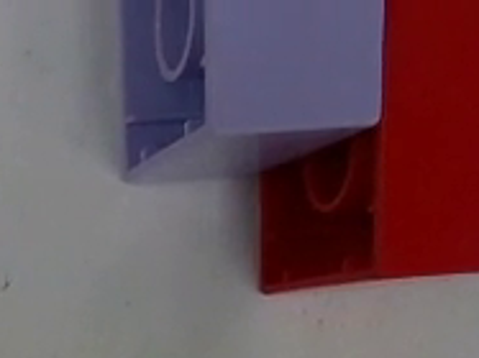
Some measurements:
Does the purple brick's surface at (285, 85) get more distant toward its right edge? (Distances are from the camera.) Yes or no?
Yes.

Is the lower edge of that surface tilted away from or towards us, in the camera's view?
Towards us.

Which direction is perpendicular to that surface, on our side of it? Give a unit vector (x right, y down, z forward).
(0.38, -0.12, -0.92)

